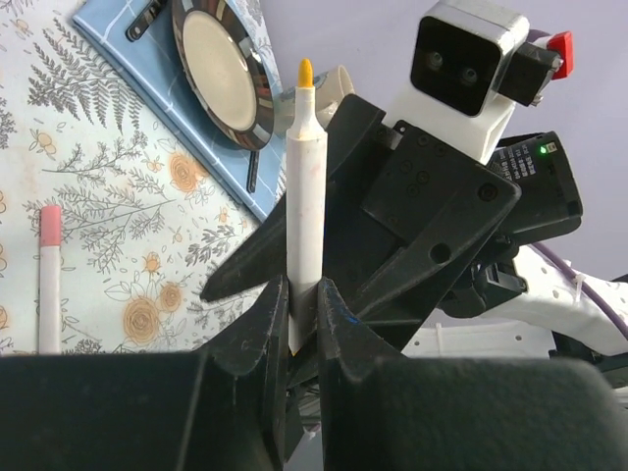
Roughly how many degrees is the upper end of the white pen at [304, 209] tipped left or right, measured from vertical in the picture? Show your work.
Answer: Ends: upper [307, 59]; lower [302, 352]
Result: right by 1 degree
